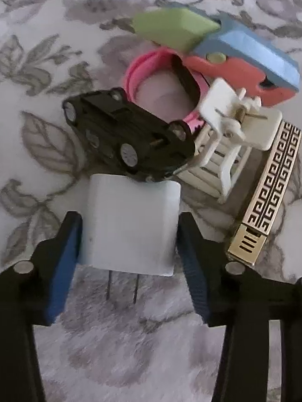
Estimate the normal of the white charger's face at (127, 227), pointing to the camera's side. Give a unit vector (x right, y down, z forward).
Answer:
x=0.03, y=-0.14, z=-0.99
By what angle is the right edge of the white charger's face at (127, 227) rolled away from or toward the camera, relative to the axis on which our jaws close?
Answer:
4 degrees toward
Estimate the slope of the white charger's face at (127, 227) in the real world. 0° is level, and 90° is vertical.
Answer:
5 degrees
